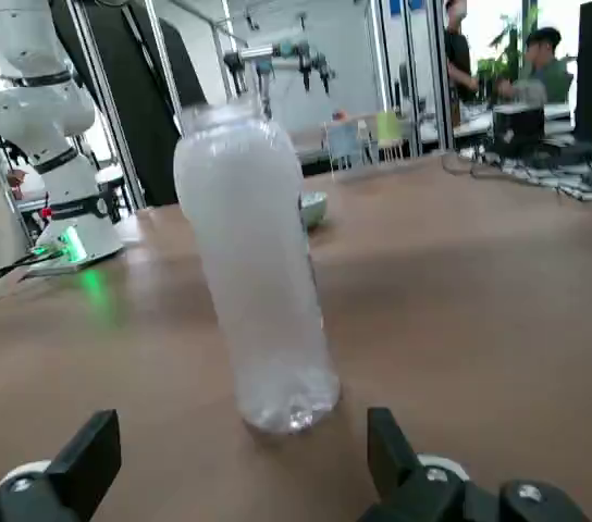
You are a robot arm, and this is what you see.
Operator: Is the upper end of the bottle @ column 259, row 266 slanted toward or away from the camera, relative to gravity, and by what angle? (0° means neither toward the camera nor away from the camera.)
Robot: away by 1°
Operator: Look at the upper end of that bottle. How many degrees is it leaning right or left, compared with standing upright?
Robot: right by 1°
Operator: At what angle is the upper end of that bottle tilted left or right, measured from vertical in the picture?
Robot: left by 12°
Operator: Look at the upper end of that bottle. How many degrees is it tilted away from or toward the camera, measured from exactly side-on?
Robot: toward by 19°
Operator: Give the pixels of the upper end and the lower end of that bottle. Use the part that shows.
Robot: column 224, row 101 and column 294, row 432
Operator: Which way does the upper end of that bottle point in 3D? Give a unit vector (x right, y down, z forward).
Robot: [-0.17, -0.94, -0.29]
